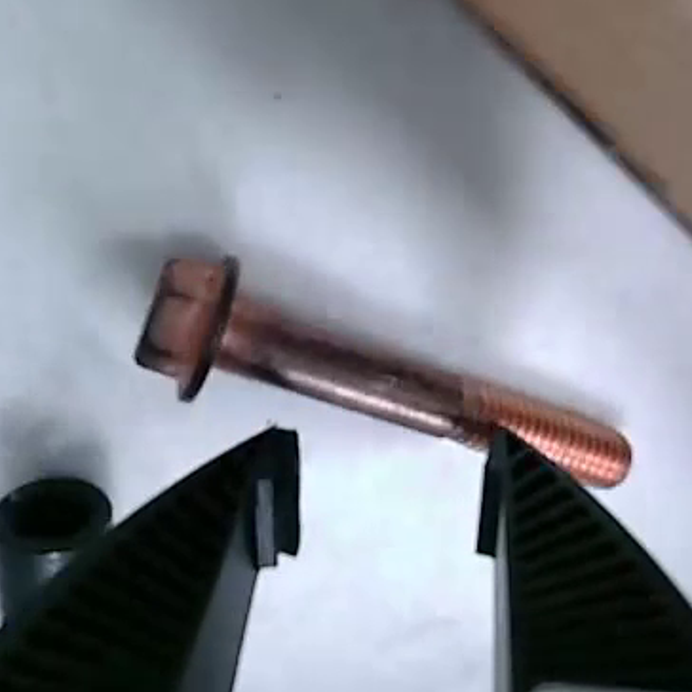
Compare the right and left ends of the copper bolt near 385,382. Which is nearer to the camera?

the left end

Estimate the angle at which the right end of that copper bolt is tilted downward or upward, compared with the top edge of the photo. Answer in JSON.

{"direction": "down", "degrees": 17}

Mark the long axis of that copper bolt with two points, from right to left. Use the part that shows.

633,459 and 148,308

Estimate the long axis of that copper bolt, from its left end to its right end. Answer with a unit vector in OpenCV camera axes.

[0.93, 0.30, 0.20]

